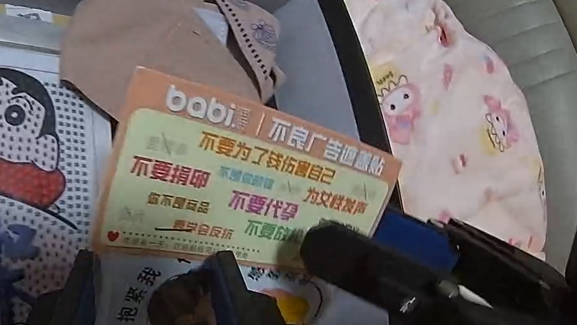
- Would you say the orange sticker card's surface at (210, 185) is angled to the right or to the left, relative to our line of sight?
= right
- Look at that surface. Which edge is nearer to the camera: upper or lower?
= upper
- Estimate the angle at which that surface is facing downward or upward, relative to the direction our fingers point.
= down by 5°
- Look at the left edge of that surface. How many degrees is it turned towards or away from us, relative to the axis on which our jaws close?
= towards by 12°
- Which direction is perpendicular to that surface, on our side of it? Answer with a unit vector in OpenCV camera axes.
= (0.52, 0.34, -0.79)
